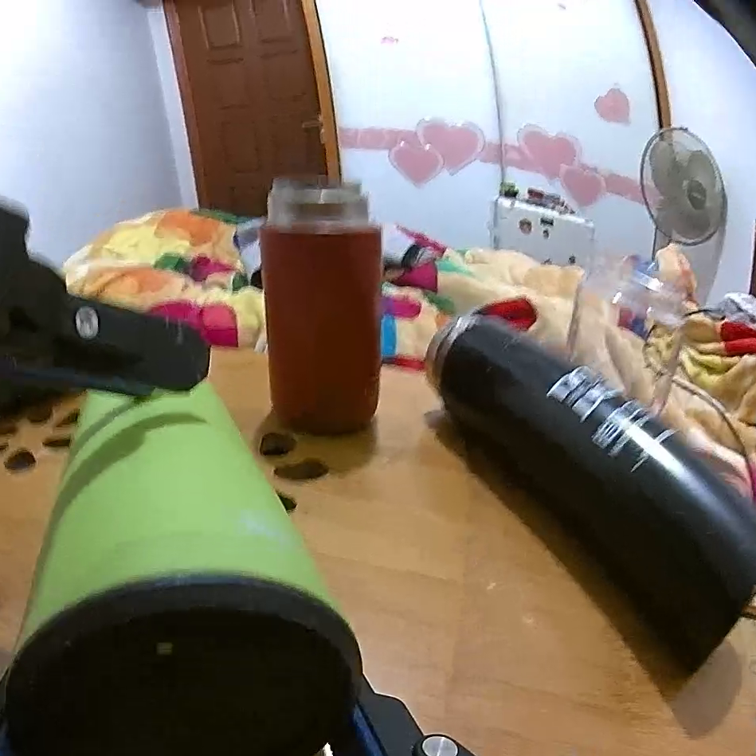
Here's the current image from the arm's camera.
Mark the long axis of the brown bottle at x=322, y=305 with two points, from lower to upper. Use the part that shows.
x=321, y=434 and x=316, y=178
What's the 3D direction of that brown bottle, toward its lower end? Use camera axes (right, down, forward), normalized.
x=-0.09, y=0.92, z=0.38
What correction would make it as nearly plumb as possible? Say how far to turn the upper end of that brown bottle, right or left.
Turn it 1 degree left.
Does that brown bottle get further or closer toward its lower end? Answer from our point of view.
Further.
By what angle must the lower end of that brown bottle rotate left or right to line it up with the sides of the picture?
Turn it 1 degree left.
